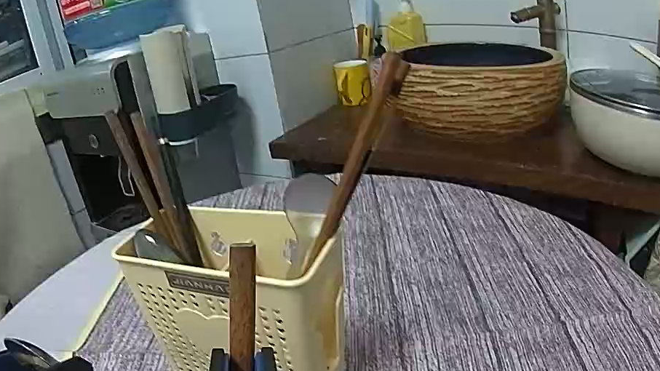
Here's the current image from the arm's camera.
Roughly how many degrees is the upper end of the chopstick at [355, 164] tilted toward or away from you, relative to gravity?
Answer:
6 degrees away.
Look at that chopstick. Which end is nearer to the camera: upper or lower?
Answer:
Upper.
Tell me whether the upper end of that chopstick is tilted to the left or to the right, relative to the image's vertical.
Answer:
Right.
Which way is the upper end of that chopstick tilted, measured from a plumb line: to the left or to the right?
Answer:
Right.
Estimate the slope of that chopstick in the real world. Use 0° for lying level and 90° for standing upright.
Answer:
61 degrees.
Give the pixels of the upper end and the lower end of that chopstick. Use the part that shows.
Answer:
[398, 54] and [308, 273]
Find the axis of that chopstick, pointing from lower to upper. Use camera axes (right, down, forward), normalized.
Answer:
x=0.36, y=-0.88, z=-0.30
